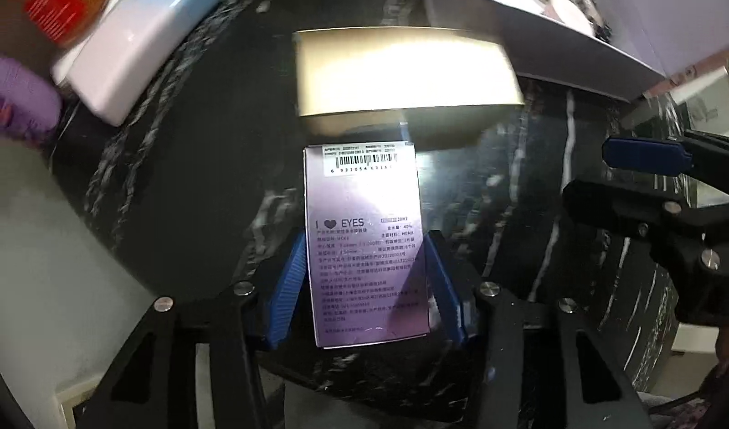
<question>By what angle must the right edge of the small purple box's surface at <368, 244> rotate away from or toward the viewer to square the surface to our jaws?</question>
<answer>Turn it toward the viewer by 5°.</answer>
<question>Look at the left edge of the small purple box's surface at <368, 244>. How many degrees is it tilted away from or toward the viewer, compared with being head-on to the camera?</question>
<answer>Toward the viewer by 7°.</answer>
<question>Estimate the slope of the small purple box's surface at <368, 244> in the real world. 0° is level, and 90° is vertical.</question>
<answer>0°.</answer>
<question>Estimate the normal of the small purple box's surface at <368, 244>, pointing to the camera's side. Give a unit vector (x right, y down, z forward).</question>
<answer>(0.11, -0.07, -0.99)</answer>
